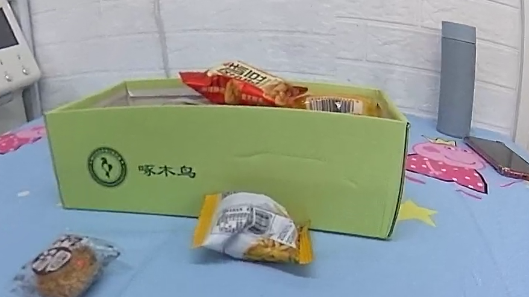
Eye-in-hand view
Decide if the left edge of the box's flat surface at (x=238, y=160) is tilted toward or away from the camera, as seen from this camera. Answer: Away from the camera.
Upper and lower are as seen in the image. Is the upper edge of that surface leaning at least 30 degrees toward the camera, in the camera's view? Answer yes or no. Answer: No.
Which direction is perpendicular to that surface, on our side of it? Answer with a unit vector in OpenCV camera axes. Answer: (-0.15, 0.28, -0.95)
